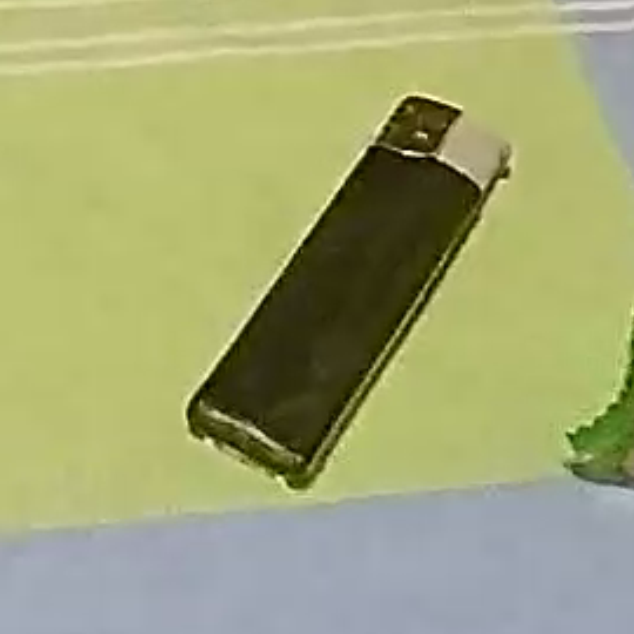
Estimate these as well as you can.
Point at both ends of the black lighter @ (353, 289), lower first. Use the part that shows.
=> (236, 460) and (467, 116)
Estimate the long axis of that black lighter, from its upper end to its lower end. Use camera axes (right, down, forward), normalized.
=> [-0.48, 0.71, -0.52]
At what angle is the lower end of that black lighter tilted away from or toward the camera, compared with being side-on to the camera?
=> toward the camera by 33°
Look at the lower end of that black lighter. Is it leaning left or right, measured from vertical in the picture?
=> left
